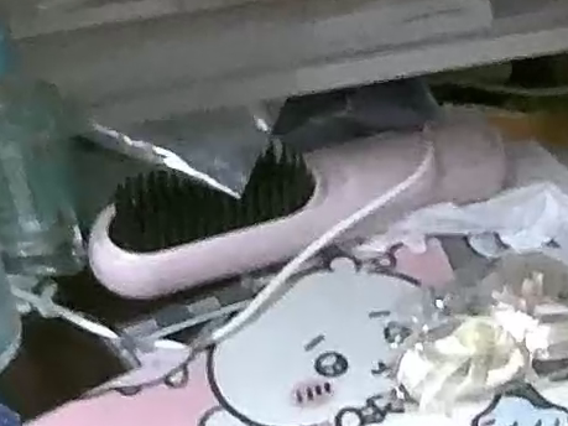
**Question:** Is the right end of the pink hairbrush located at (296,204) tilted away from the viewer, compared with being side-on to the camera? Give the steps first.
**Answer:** Ends: right (503,143); left (89,264)
Axis, left to right (right, down, forward): [0.91, -0.27, 0.33]
Result: Yes

